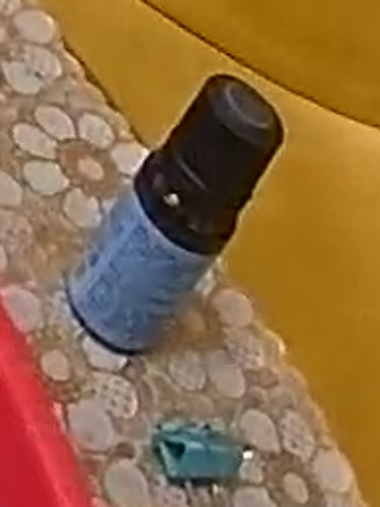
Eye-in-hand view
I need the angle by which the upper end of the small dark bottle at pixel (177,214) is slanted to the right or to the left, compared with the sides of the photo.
right by 32°

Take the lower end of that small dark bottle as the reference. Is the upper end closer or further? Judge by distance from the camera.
closer

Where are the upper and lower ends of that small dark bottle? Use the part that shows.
(254,87) and (95,338)

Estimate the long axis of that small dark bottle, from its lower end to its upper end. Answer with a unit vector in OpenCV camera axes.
[0.53, -0.71, -0.46]

